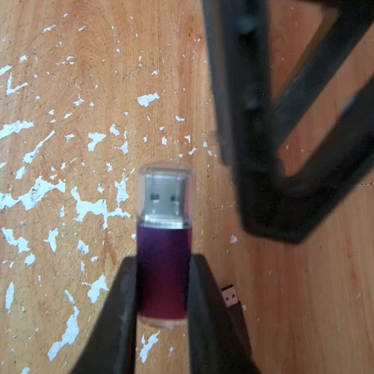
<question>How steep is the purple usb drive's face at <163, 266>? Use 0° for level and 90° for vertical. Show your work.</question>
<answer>Normal (right, down, forward): [0.11, 0.17, -0.98]
Up: [0.38, 0.01, -0.93]
Result: 18 degrees.</answer>
